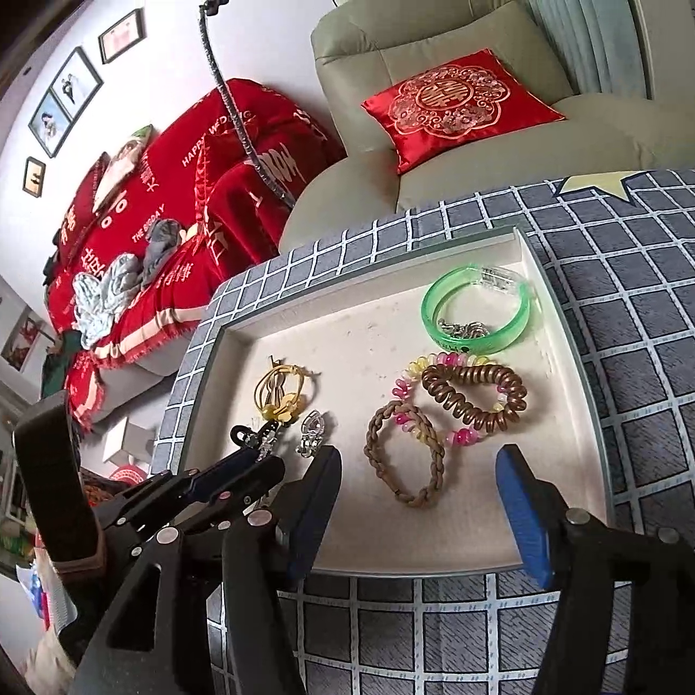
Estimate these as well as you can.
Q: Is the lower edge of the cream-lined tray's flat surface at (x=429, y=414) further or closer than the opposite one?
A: closer
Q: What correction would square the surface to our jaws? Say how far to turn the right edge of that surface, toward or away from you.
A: turn it 20° away from me
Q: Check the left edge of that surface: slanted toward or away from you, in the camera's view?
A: away from me
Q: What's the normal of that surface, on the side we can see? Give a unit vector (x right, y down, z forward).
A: (-0.49, -0.55, -0.68)
